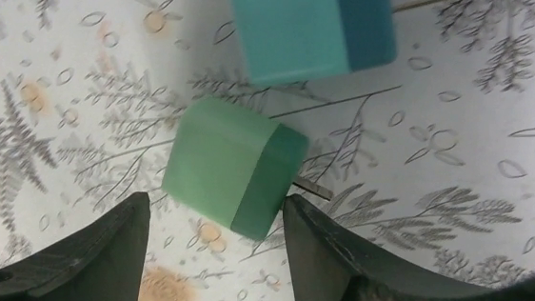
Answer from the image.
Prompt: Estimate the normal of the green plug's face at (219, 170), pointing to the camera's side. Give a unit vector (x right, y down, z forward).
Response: [-0.25, 0.19, -0.95]

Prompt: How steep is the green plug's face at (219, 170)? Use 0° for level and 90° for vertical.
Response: 12 deg.

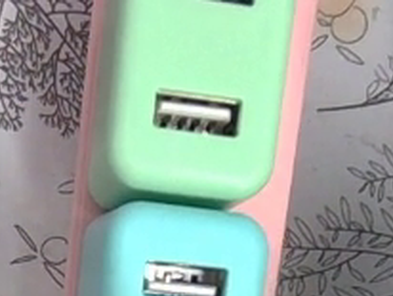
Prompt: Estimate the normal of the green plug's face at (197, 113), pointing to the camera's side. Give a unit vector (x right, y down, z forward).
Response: [0.16, -0.13, -0.98]

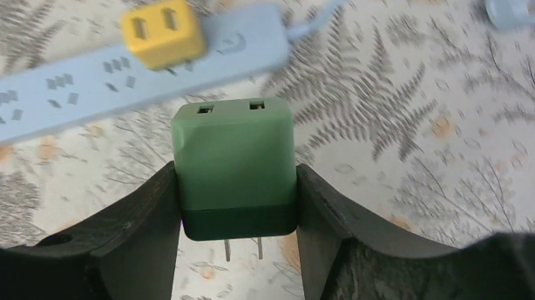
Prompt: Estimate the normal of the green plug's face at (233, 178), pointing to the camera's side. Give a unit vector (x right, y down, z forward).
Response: [0.05, 0.36, -0.93]

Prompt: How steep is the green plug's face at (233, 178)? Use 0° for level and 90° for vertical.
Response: 23 deg.

